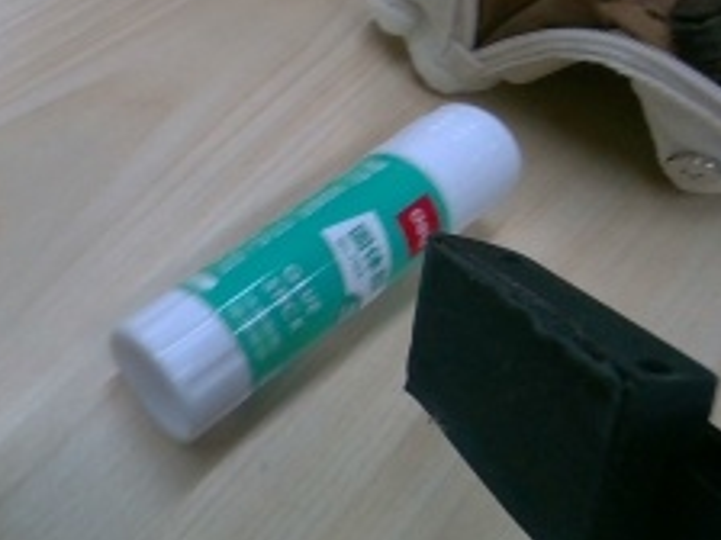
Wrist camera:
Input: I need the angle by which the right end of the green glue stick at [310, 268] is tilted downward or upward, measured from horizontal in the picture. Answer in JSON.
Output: {"direction": "up", "degrees": 37}
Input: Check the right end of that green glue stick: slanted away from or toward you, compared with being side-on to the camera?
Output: away
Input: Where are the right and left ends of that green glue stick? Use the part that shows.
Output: [500, 123] and [139, 397]
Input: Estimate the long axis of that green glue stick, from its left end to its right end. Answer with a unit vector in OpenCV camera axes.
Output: x=0.63, y=-0.53, z=0.57
